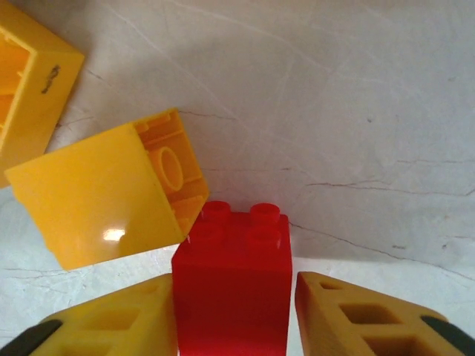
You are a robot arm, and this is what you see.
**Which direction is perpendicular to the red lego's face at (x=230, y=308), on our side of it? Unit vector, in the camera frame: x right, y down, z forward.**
[-0.09, 0.30, -0.95]

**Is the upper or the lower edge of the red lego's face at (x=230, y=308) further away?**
the lower edge

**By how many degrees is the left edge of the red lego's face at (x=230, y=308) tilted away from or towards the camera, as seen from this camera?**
away from the camera by 8°

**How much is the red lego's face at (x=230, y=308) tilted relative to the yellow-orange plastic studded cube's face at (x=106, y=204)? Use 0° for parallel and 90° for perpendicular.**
2°

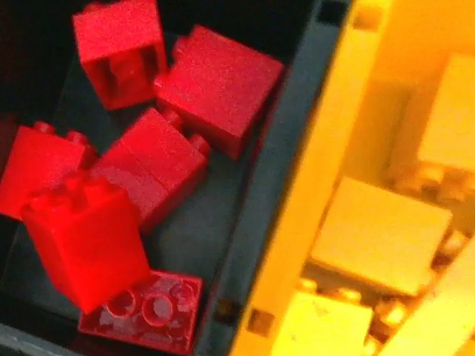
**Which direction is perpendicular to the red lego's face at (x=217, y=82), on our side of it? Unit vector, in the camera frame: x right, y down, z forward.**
[0.04, -0.23, -0.97]

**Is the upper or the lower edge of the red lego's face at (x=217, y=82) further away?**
the upper edge

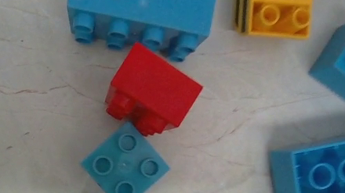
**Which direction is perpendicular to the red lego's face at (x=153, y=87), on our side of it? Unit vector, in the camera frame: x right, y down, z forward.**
[0.24, -0.14, -0.96]

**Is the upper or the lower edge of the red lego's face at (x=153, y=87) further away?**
the upper edge

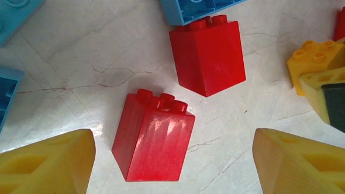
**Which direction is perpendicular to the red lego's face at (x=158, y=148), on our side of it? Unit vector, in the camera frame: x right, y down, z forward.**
[0.45, 0.28, -0.85]

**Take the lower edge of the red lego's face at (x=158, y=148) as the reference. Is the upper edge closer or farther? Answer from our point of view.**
closer

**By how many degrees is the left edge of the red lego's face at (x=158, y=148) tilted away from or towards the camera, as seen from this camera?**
towards the camera by 27°

